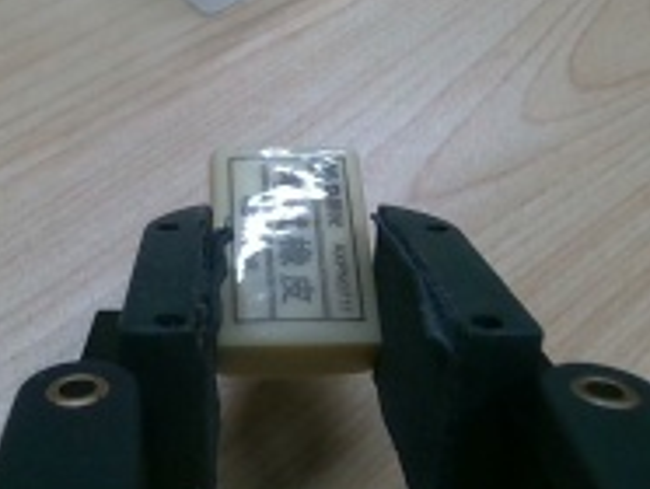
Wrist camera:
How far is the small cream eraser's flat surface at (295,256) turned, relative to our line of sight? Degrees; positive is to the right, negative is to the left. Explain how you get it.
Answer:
Normal (right, down, forward): (0.08, -0.58, -0.81)
Result: 3
